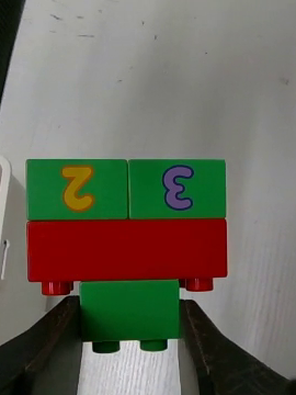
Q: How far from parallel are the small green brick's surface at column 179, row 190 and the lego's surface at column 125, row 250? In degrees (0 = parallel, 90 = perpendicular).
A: 1°
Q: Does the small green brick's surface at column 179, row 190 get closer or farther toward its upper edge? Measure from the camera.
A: Farther
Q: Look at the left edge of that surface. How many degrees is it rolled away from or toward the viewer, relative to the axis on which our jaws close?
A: 7° toward
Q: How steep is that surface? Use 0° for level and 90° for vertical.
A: 25°
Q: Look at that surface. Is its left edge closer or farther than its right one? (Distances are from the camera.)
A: Closer
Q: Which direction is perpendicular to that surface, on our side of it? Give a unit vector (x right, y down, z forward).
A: [0.12, -0.12, -0.98]
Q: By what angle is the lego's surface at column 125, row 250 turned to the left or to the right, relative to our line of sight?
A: 4° right
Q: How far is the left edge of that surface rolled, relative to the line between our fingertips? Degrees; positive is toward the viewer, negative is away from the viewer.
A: 7
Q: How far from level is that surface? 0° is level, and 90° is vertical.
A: 25°
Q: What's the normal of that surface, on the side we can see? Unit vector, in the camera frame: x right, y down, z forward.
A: [0.12, -0.11, -0.99]
